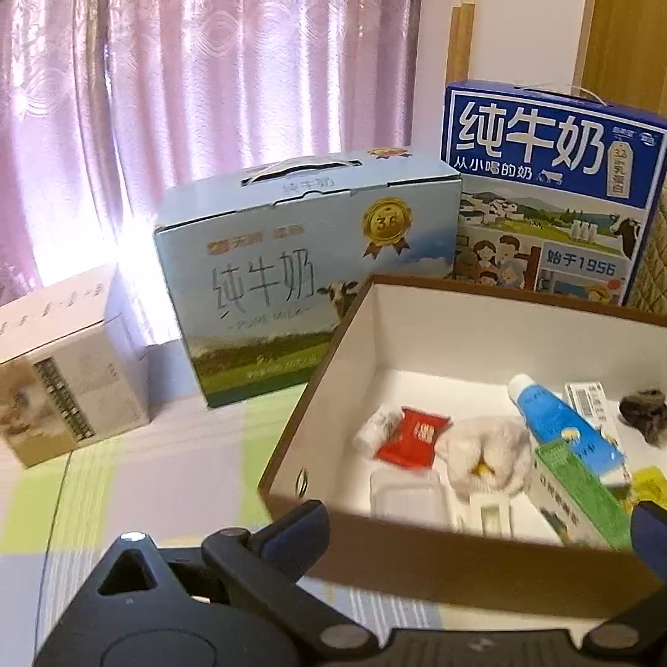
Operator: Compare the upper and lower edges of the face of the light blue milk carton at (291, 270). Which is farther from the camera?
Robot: Lower
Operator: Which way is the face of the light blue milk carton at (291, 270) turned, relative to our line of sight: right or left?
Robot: Right
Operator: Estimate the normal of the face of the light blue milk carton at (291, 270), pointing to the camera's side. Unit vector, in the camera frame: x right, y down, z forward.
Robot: x=0.24, y=0.56, z=-0.79
